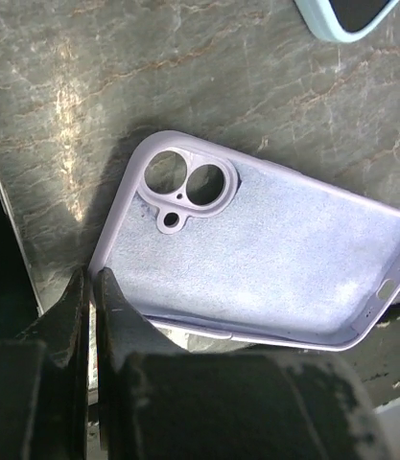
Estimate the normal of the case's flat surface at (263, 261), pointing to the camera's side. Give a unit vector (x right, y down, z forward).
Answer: (0.48, 0.44, -0.76)
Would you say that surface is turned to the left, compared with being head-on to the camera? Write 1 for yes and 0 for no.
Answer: 0
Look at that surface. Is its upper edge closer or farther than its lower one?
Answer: closer
